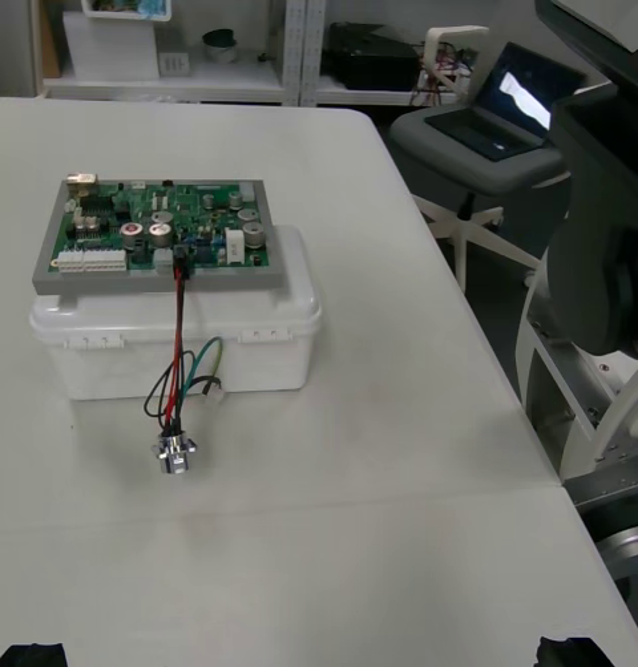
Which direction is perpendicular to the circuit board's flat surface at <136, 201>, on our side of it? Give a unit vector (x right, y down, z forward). [0.08, -0.76, -0.65]
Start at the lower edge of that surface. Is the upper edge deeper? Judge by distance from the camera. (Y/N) Y
